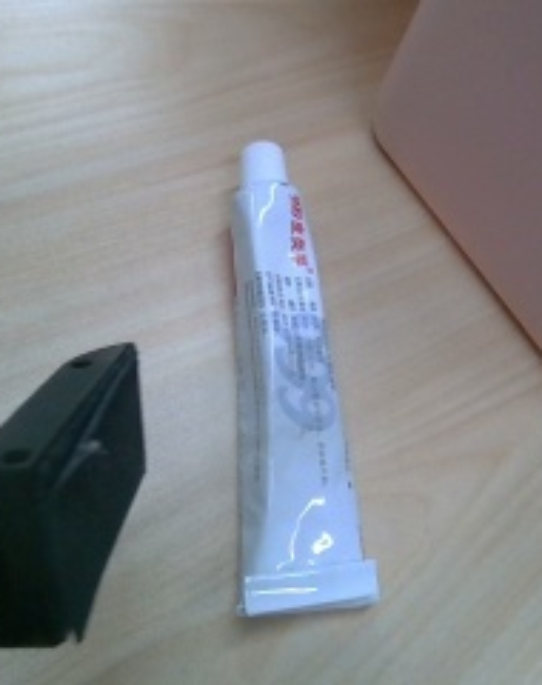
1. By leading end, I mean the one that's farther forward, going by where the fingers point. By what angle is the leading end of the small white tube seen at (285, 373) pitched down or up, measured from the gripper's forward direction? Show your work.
Ends: upper (261, 143); lower (310, 610)
Axis, lower to upper (right, down, forward): [-0.09, -0.94, 0.33]
Fingers: [0.03, -0.30, 0.95]
Result: up by 53°
